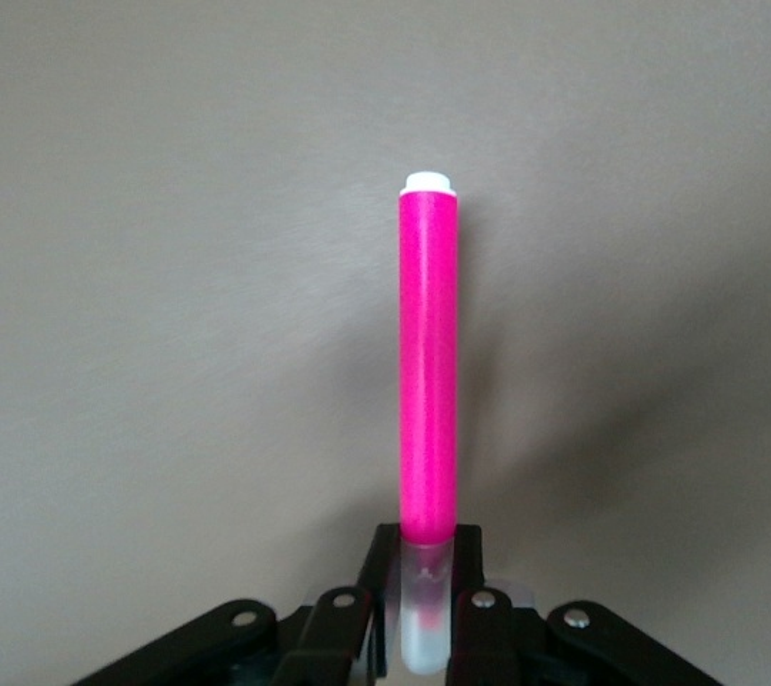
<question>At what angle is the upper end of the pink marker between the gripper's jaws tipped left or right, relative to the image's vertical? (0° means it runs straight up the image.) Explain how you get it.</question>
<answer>Ends: upper (426, 172); lower (429, 543)
Result: Left by 1 deg</answer>
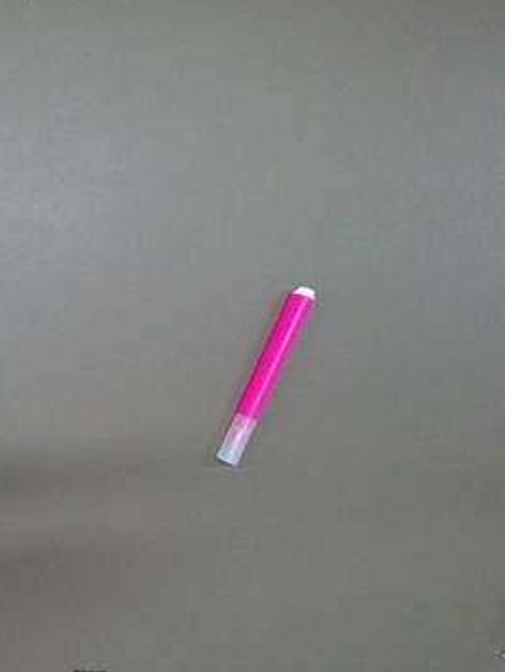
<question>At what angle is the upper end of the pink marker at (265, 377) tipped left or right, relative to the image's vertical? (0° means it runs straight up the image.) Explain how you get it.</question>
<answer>Ends: upper (307, 287); lower (225, 462)
Result: Right by 25 deg</answer>
